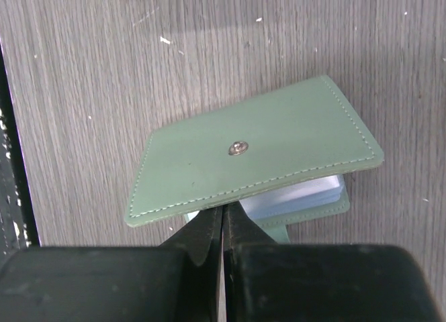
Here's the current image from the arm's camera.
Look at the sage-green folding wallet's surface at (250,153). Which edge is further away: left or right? Left
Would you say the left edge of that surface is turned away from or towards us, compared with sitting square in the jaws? Away
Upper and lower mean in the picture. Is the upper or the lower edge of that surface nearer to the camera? Lower
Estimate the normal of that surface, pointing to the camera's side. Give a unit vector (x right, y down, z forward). x=-0.31, y=-0.75, z=-0.58
